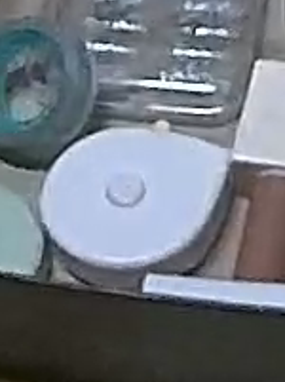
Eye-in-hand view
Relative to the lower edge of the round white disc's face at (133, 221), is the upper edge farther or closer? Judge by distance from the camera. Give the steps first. Normal (right, down, forward): [-0.14, -0.55, -0.82]
Result: farther
